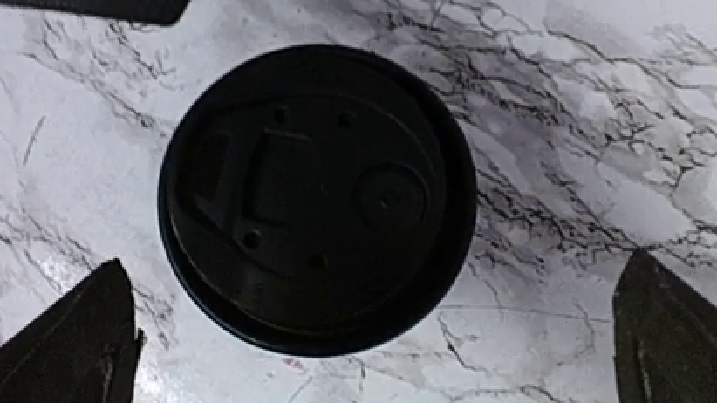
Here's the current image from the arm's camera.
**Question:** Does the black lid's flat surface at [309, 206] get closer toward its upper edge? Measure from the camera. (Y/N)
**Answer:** N

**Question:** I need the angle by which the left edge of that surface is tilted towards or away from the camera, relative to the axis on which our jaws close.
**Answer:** 1 degree away from the camera

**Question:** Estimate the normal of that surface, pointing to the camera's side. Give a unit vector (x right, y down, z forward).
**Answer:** x=-0.04, y=-0.19, z=-0.98

